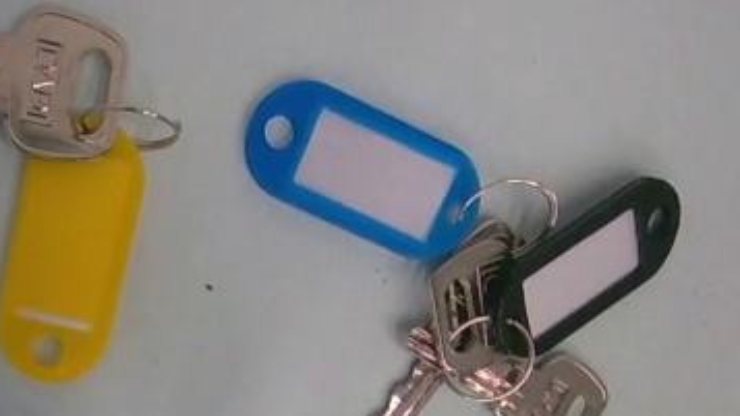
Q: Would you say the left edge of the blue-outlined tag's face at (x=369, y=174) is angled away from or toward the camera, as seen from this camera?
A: Toward the camera.
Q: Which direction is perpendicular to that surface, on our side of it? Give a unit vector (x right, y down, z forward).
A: x=0.42, y=-0.05, z=-0.91
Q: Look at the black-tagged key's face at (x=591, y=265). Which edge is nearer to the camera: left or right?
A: The left edge.
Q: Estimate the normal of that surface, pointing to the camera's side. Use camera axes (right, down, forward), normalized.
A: x=0.58, y=0.03, z=-0.81
